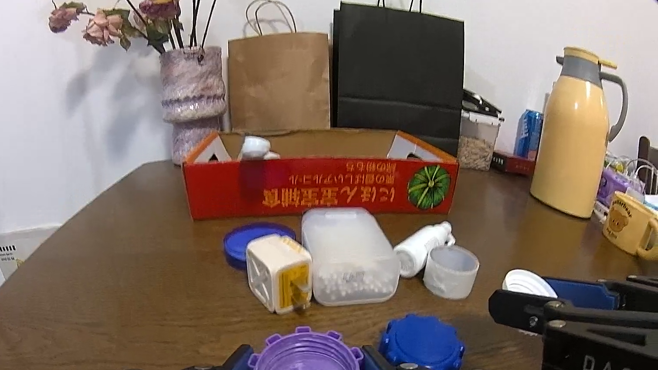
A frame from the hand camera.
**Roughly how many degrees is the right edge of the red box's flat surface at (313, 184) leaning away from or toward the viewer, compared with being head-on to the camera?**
7° away from the viewer.

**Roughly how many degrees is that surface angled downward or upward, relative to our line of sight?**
21° downward.

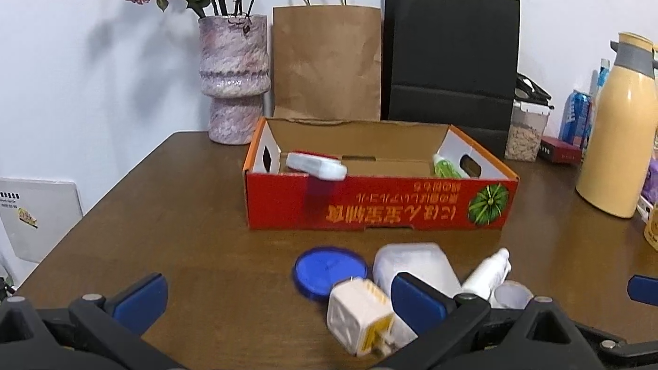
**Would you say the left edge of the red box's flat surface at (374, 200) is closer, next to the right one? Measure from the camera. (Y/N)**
Y

